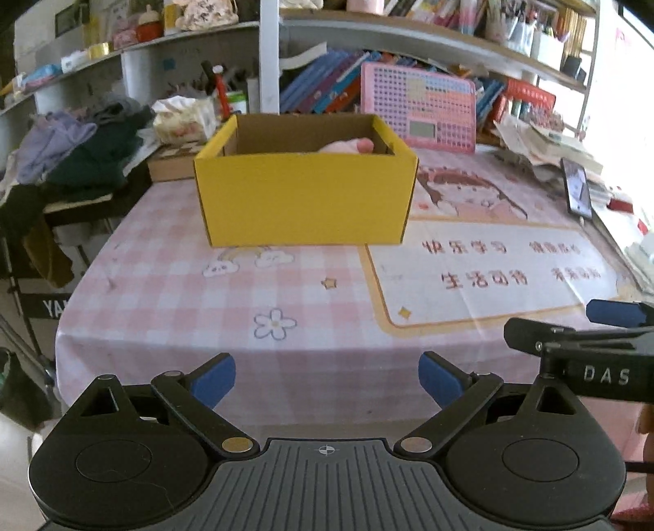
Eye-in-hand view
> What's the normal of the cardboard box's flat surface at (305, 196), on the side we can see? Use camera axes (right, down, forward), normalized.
[0.07, 0.66, -0.75]
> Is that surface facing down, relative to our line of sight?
Yes.
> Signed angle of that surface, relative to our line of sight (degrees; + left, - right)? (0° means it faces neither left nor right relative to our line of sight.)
-1
